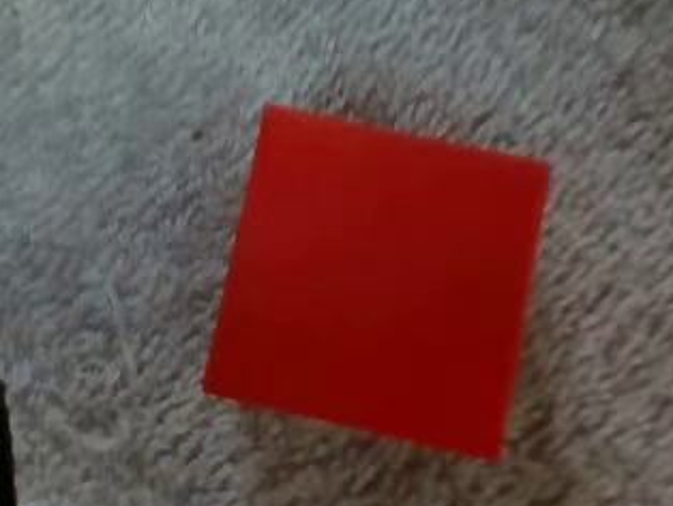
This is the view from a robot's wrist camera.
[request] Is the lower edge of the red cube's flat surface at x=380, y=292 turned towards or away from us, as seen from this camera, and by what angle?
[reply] towards by 3 deg
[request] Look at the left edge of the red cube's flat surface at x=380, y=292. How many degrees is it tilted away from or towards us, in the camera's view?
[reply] away by 1 deg
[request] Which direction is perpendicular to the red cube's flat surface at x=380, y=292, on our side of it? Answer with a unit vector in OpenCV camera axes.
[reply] [-0.05, -0.07, -1.00]
